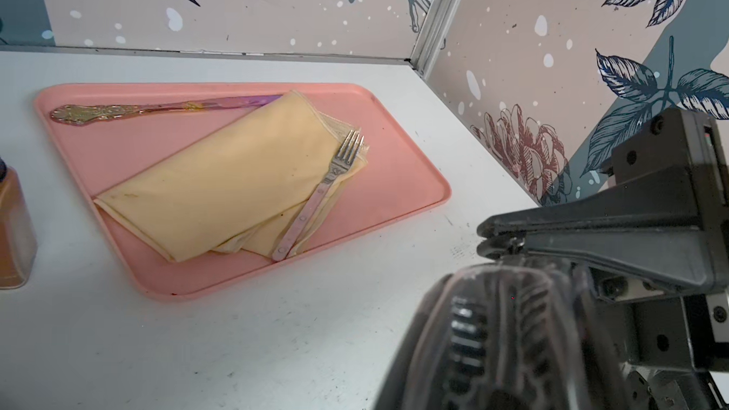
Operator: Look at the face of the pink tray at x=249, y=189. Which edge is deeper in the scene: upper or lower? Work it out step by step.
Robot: Normal (right, down, forward): (0.29, -0.69, -0.67)
Result: Upper
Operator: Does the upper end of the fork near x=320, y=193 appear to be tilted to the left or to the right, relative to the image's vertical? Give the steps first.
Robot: Ends: upper x=361, y=131; lower x=274, y=261
Result: Right
